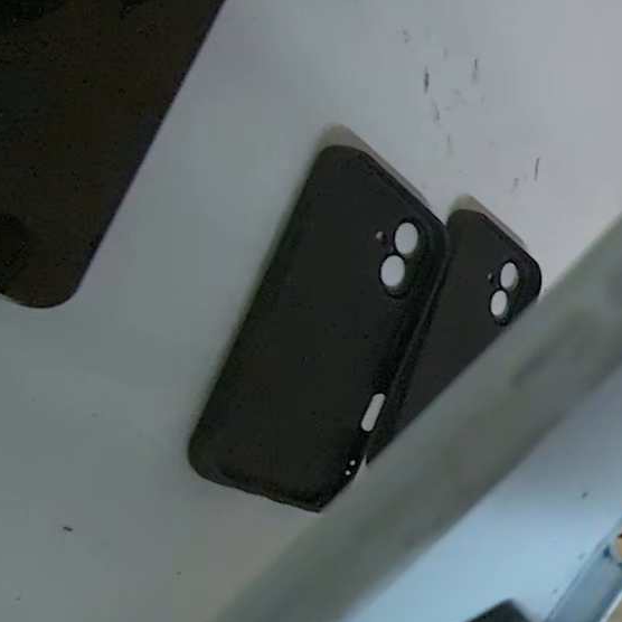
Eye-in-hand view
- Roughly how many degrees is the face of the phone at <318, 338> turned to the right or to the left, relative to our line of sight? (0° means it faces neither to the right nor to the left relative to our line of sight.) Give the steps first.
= Normal (right, down, forward): (0.74, 0.14, -0.66)
Result: To the right by 49°.
